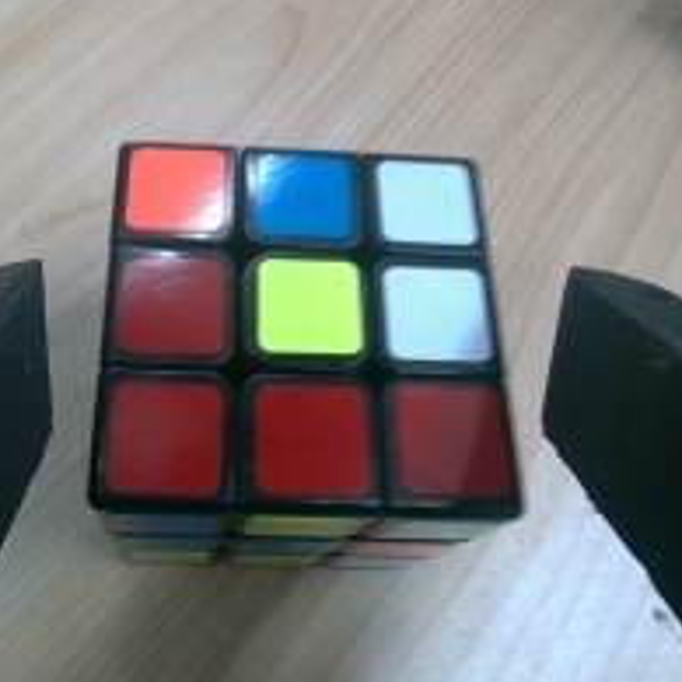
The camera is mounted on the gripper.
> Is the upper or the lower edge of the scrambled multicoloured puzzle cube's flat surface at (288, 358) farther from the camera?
upper
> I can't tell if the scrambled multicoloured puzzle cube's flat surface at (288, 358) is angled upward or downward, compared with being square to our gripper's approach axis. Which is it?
up
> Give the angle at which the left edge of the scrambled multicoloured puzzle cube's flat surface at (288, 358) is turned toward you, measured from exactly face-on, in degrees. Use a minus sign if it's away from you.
7
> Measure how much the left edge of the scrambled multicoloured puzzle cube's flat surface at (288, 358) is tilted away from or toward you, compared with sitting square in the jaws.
3 degrees toward
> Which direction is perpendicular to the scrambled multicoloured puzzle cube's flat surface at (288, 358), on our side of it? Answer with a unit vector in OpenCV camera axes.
(0.18, -0.37, -0.91)
